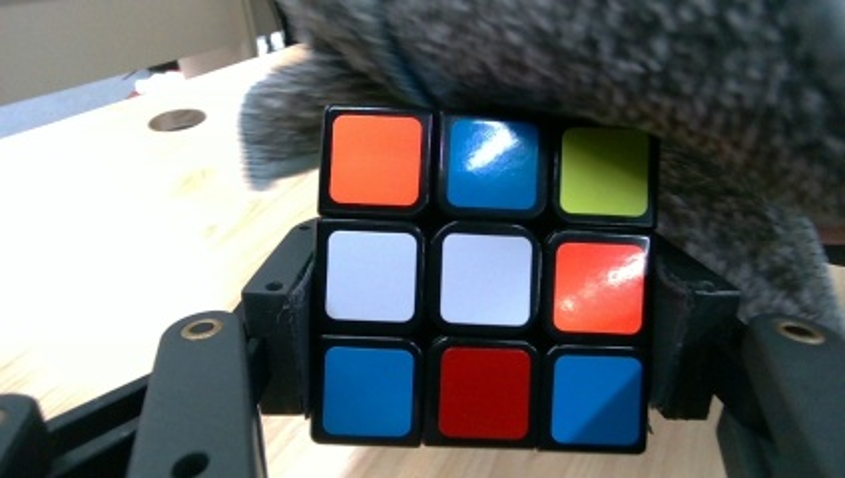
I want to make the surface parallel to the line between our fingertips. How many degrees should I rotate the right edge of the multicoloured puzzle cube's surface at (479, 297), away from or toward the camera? turn it 2 degrees away from the camera
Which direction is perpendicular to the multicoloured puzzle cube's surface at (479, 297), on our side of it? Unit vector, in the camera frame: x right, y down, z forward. x=-0.04, y=-0.01, z=-1.00
